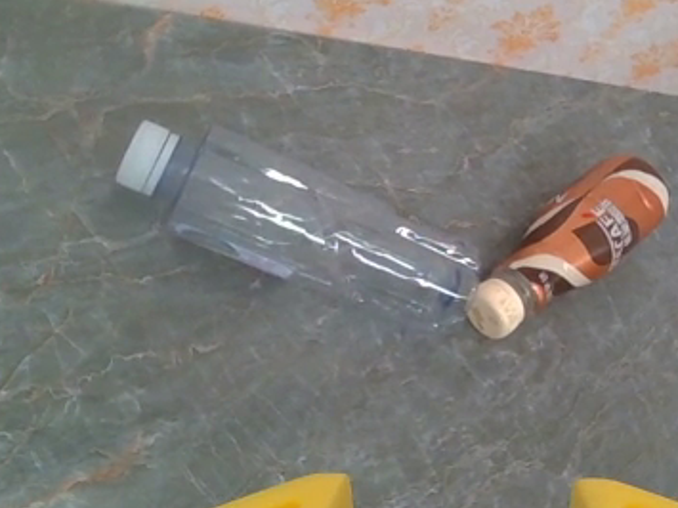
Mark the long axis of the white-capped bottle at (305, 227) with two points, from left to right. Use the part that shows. (127, 148) and (470, 300)
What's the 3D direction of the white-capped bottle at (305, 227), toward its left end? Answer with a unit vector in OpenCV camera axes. x=-0.90, y=-0.40, z=-0.20
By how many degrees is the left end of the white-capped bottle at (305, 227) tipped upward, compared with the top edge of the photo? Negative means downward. 24
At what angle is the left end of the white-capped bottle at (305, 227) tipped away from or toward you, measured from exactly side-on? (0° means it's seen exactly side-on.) 9 deg toward me
